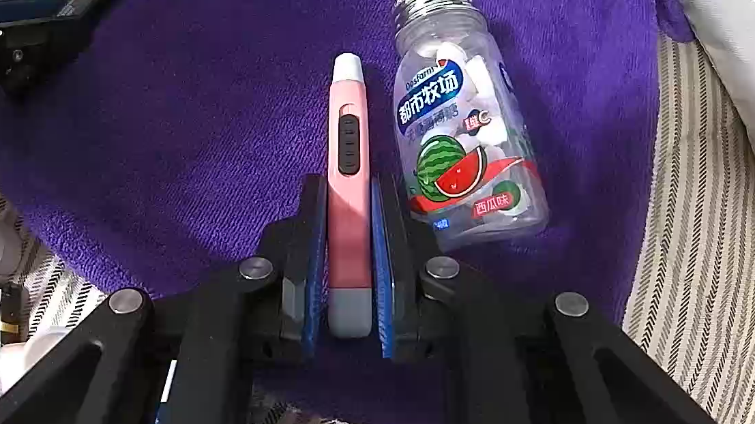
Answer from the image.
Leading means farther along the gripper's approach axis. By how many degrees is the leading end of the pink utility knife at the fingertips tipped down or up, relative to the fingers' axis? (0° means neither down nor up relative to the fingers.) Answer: Up by 43°
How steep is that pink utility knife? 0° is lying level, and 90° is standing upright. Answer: 3°
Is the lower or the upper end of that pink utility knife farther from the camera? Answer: Upper
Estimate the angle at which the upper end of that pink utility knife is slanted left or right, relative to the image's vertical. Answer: 0°
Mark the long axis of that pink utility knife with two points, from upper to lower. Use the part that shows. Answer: <348, 53> and <349, 337>
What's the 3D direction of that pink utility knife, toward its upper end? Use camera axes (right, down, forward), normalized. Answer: [-0.03, -0.97, 0.23]
